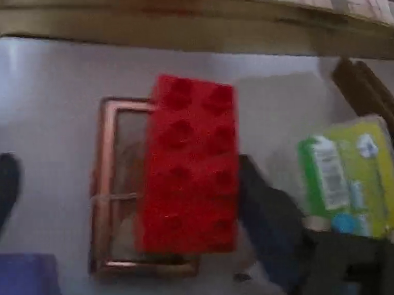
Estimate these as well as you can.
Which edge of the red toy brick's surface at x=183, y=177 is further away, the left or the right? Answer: right
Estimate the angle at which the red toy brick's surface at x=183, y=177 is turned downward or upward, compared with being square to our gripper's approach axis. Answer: 43 degrees up
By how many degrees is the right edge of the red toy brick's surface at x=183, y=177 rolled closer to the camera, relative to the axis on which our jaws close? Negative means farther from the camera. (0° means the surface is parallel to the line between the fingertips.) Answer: -3
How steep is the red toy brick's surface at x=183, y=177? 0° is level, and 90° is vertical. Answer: 2 degrees
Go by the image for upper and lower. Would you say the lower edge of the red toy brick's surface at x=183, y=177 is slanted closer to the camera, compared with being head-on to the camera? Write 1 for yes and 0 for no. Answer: 1
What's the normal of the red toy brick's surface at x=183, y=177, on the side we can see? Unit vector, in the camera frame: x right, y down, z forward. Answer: (0.28, -0.25, -0.93)
